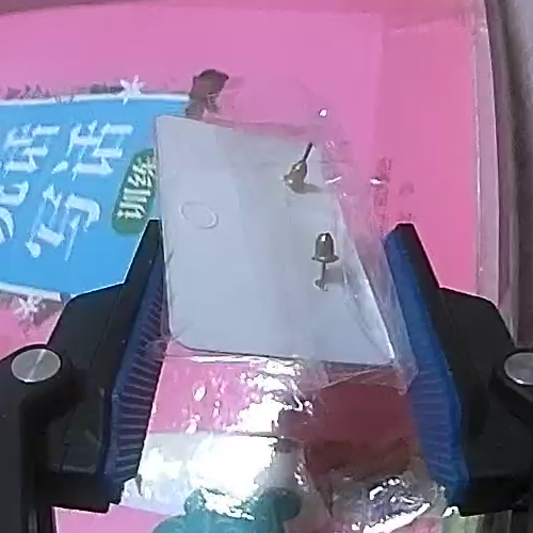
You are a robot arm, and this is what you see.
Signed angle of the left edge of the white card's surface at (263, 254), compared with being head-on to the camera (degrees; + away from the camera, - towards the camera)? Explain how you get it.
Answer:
Normal (right, down, forward): (0.09, -0.62, -0.78)
Result: -7
